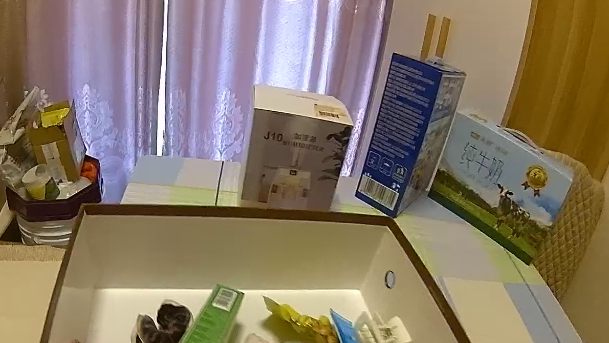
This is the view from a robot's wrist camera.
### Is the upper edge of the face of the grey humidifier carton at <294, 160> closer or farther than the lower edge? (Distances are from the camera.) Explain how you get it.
Normal (right, down, forward): x=0.12, y=0.44, z=-0.89
Result: Closer

